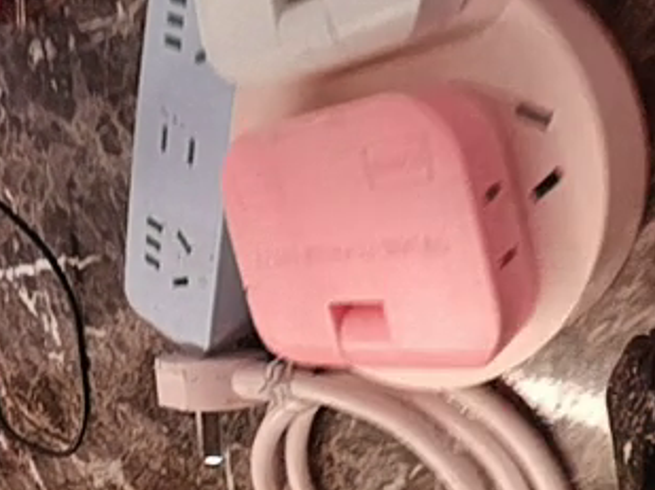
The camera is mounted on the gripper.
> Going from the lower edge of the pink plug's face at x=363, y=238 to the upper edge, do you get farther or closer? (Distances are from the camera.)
closer
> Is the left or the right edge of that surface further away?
the left edge
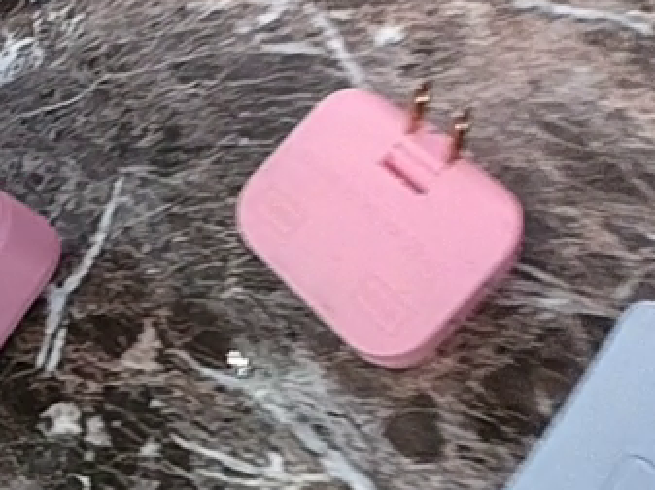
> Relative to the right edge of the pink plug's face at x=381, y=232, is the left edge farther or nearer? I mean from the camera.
farther
